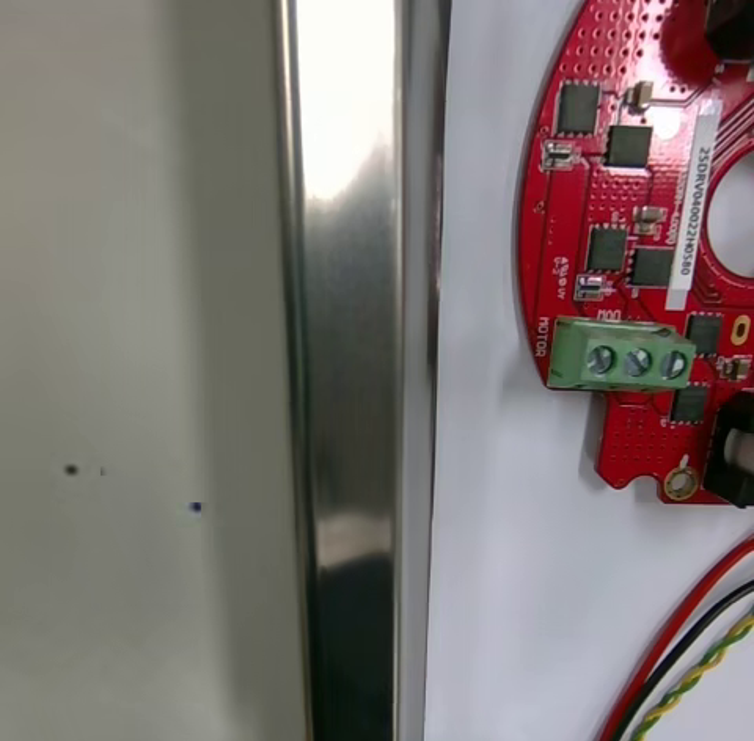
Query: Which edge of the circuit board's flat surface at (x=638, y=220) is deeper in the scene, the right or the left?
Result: the right edge
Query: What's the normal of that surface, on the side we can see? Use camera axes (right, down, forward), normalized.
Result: (0.11, 0.12, -0.99)
